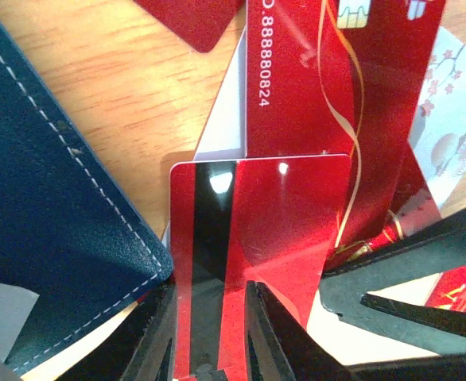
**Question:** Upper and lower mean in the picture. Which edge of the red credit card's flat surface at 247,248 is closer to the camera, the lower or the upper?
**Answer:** upper

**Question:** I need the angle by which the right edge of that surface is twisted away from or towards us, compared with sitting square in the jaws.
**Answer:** away by 18°

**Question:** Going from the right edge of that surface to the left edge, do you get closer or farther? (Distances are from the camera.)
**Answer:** closer

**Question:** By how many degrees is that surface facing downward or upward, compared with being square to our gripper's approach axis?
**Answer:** 0°

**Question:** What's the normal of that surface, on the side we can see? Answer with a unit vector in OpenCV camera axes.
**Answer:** [0.35, 0.43, -0.83]

